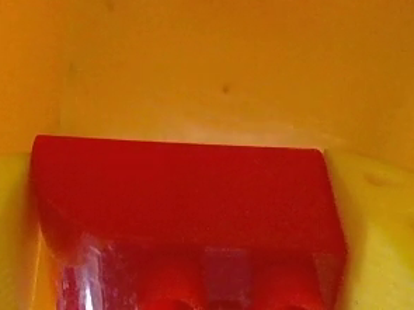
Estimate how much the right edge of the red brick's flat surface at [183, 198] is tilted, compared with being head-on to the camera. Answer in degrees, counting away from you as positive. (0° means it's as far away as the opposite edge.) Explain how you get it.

Normal (right, down, forward): [0.07, -0.62, -0.78]
Result: 3

